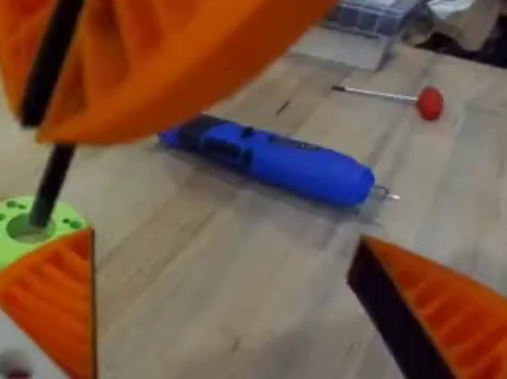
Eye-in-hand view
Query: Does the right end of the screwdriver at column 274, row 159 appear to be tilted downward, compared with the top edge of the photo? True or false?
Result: True
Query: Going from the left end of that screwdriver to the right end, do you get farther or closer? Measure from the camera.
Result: Closer
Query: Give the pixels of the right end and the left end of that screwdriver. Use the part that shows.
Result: column 397, row 199 and column 163, row 123
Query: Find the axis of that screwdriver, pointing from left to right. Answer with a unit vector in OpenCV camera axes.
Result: x=0.91, y=0.35, z=-0.24
